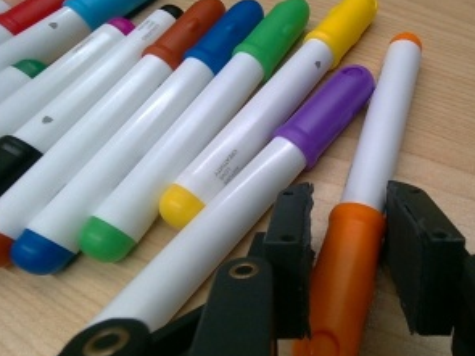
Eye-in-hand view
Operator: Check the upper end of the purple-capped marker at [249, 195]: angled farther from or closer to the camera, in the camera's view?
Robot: Farther
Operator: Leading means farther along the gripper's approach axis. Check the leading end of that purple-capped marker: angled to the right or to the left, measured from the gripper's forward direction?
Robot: Right
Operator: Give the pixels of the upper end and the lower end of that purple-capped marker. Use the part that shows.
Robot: [367, 70] and [113, 340]
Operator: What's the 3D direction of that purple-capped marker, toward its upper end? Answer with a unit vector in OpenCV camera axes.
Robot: [0.67, -0.70, 0.25]
